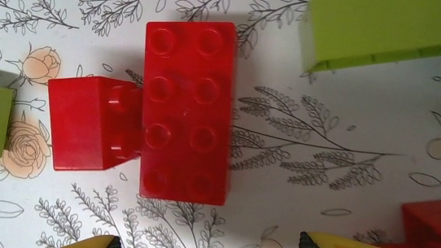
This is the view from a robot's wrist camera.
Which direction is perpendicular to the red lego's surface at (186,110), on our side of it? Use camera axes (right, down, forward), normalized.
[-0.08, 0.02, -1.00]
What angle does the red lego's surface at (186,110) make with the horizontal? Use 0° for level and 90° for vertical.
3°
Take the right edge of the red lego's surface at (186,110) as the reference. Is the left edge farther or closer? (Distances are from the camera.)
Farther
